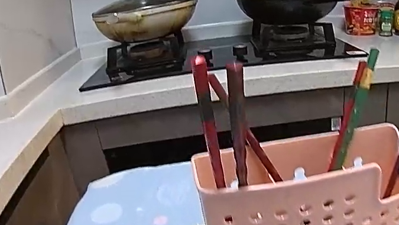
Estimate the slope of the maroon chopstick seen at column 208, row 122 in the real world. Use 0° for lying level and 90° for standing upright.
74 degrees
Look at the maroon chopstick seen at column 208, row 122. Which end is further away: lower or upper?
lower
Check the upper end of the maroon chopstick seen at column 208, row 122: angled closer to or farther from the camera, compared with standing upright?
closer
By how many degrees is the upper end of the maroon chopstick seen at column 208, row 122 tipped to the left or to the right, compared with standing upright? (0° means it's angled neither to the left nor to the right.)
3 degrees left
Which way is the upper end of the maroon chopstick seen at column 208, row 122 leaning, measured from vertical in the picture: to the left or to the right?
left
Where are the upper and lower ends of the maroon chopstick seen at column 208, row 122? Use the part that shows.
column 197, row 55 and column 221, row 188
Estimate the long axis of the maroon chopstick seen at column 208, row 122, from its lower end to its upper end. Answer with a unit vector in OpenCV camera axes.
[-0.16, -0.78, -0.60]
